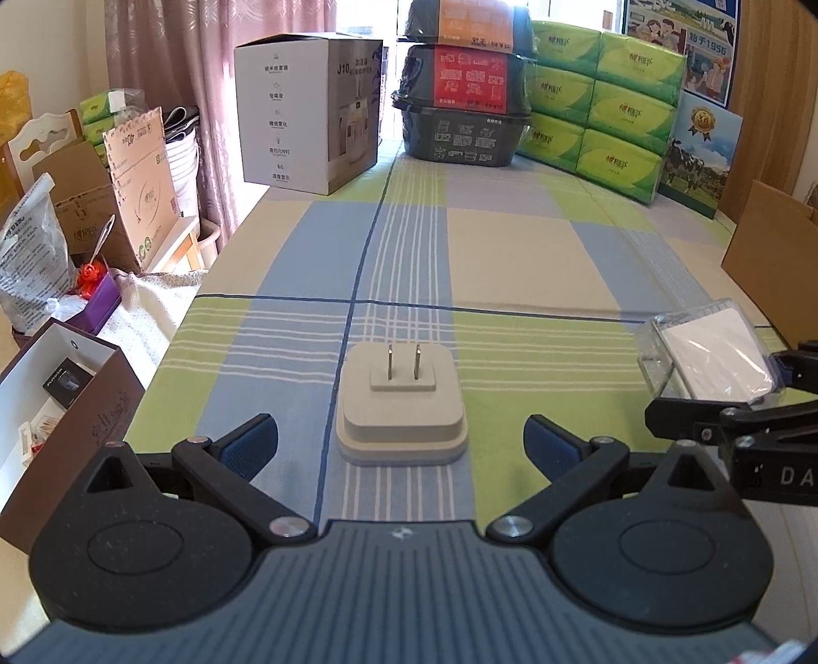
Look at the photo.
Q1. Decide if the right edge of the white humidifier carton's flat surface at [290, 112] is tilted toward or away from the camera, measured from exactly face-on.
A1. Toward

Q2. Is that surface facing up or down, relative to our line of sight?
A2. Down

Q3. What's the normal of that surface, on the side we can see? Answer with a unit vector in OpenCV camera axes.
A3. [-0.33, 0.62, -0.71]

